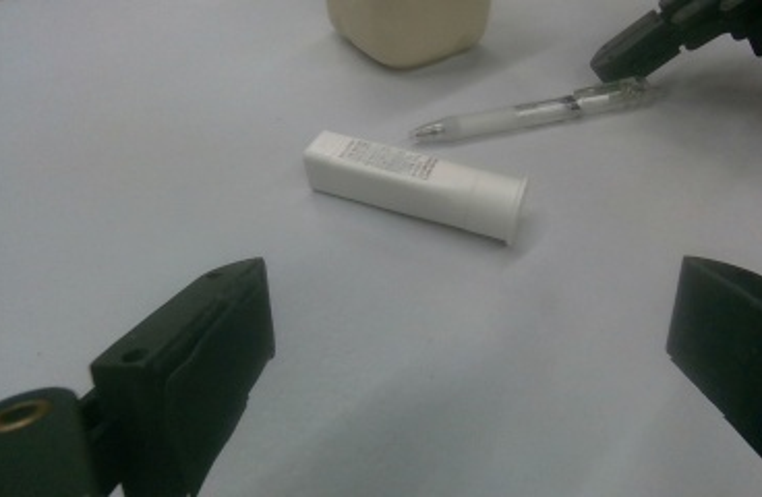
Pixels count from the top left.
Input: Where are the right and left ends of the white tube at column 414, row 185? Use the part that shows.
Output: column 521, row 214 and column 304, row 156
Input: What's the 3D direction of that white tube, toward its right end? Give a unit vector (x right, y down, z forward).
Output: [0.90, 0.28, -0.32]
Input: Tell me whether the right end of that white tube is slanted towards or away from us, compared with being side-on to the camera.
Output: Towards us.
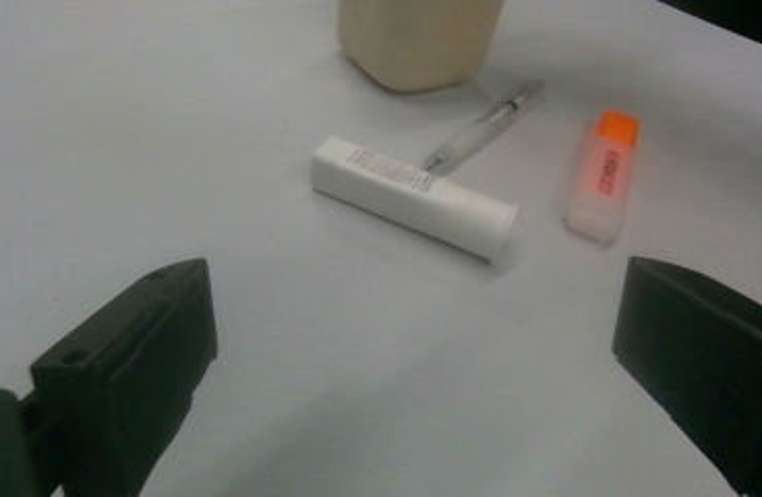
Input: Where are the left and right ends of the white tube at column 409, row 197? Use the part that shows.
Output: column 313, row 157 and column 507, row 237
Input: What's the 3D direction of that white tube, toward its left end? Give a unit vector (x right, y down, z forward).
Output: [-0.89, -0.40, 0.22]
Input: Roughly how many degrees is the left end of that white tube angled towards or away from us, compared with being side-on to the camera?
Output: 12 degrees away from us.
